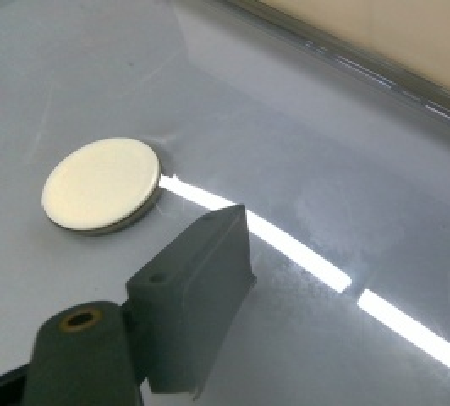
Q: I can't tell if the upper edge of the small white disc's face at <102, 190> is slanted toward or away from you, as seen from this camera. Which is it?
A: away
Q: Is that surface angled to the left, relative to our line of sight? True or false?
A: true
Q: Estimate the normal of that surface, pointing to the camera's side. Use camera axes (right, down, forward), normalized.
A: [-0.24, -0.49, -0.84]
